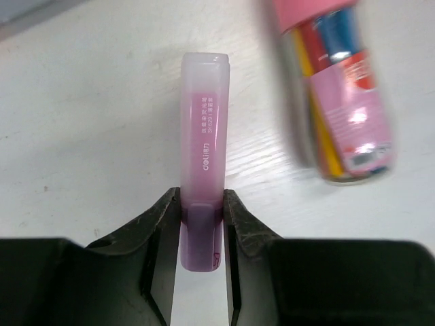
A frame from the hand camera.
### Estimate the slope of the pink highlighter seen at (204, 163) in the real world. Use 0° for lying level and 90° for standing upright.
1 deg.

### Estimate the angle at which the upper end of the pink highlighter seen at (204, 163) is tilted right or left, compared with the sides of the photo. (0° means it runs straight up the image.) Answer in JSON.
{"direction": "right", "degrees": 2}

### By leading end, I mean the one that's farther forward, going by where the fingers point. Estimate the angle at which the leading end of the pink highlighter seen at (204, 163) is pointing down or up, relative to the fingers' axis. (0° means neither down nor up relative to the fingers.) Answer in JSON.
{"direction": "up", "degrees": 50}

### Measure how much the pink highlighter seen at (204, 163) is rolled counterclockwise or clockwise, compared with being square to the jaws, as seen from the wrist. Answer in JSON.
{"direction": "clockwise", "degrees": 3}

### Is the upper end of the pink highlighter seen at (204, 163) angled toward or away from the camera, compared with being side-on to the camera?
Toward.

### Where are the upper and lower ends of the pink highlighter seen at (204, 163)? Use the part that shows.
(207, 53) and (201, 272)

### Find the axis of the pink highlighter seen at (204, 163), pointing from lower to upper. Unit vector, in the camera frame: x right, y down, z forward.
x=0.04, y=-0.98, z=-0.18

